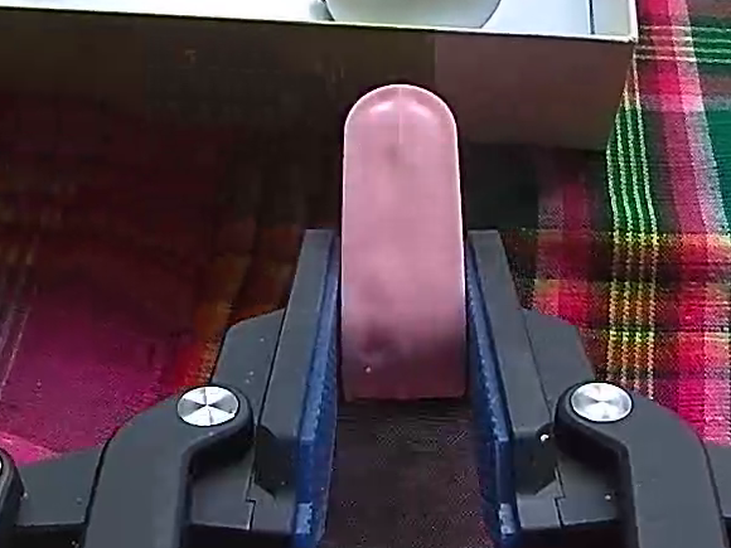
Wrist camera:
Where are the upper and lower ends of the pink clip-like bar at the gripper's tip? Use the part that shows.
(398, 85) and (404, 400)

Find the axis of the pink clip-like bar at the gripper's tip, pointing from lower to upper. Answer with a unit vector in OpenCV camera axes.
(0.00, -0.96, 0.27)

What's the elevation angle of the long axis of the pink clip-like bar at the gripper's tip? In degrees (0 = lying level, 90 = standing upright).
10°

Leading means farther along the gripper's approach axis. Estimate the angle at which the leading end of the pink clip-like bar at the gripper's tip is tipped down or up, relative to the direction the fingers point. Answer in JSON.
{"direction": "up", "degrees": 44}

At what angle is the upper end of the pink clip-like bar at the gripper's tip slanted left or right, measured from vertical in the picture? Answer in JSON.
{"direction": "left", "degrees": 1}

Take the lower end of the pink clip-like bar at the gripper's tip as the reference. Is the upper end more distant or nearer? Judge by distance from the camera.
more distant

